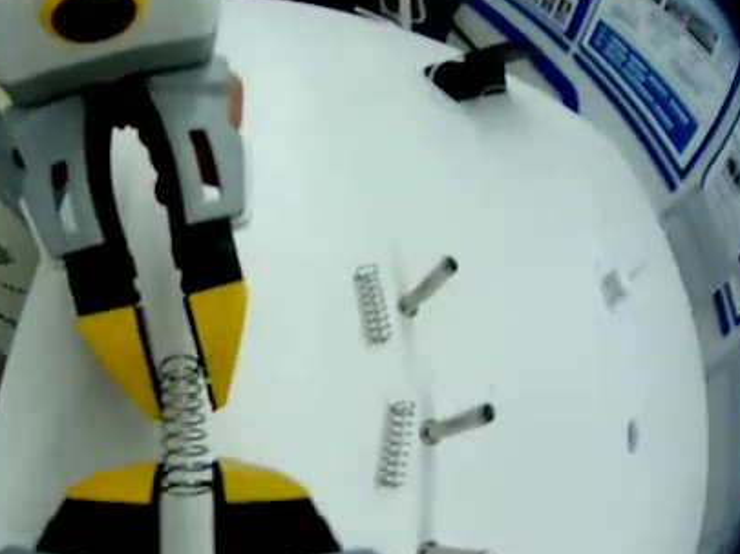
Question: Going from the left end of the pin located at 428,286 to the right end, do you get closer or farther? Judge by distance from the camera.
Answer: closer

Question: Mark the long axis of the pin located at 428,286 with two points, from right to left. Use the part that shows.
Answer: 454,259 and 401,311

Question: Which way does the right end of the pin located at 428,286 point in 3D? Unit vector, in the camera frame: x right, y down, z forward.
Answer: x=0.41, y=-0.50, z=-0.76

